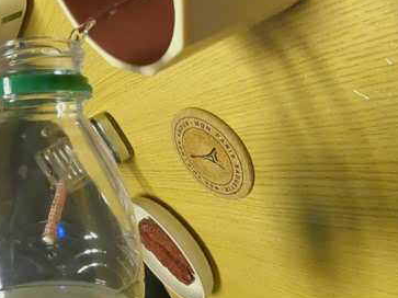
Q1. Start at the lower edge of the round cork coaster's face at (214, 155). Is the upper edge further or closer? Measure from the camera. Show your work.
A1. Normal (right, down, forward): x=-0.72, y=0.46, z=-0.52
Result: closer

